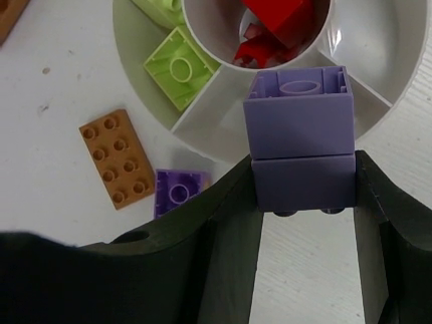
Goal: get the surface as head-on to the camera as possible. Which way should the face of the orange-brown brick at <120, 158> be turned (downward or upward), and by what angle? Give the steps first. Normal (right, down, forward): (-0.26, 0.10, -0.96)
Result: turn it up by 6 degrees
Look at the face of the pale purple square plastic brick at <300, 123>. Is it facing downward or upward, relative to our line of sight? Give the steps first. Normal (right, down, forward): (-0.24, 0.49, -0.84)
Result: down
